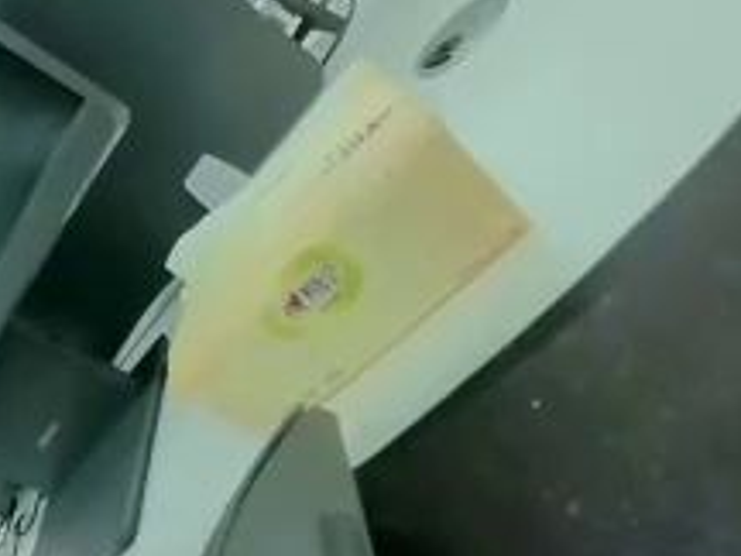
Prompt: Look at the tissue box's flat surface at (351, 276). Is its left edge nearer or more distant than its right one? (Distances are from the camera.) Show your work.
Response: Normal (right, down, forward): x=0.18, y=0.50, z=-0.85
Result: nearer

